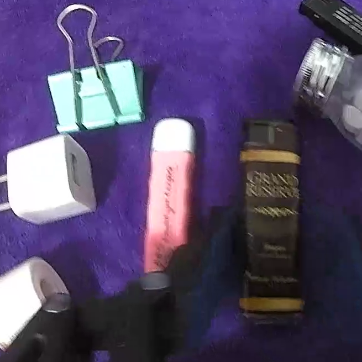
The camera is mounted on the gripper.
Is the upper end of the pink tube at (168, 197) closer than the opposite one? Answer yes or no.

No

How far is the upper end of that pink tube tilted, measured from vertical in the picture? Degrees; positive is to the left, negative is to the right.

-8

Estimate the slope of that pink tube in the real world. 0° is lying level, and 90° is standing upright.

0 degrees

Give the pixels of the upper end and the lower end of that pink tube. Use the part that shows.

(180, 118) and (159, 275)

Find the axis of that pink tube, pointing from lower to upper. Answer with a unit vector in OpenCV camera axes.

x=0.14, y=-0.95, z=0.27

